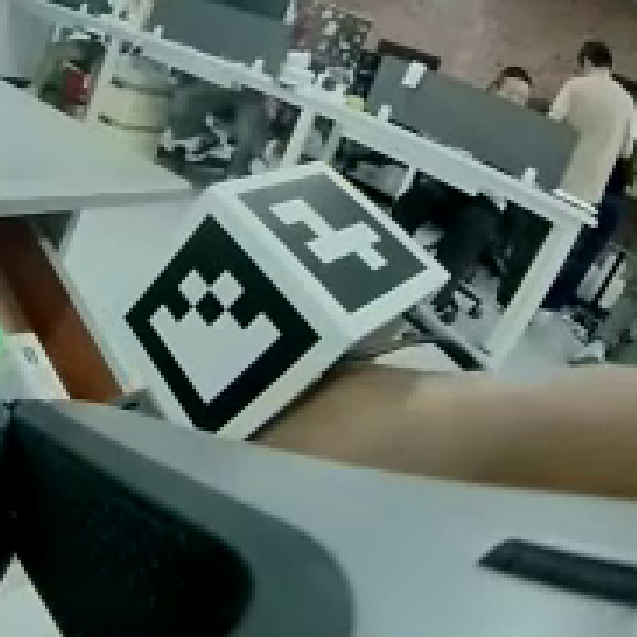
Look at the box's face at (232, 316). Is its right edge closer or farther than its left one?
closer
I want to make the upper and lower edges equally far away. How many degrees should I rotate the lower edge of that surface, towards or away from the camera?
turn it 3 degrees towards the camera
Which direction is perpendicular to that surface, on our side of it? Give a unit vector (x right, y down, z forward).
x=-0.35, y=0.06, z=-0.93
